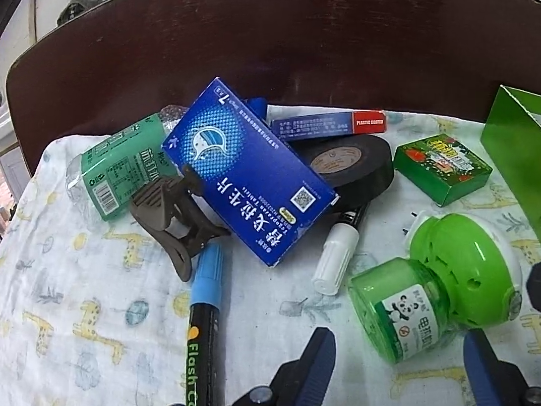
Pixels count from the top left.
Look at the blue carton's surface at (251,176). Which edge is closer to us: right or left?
right

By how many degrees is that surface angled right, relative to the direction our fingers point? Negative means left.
9

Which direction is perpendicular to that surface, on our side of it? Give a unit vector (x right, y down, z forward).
(-0.27, 0.01, -0.96)

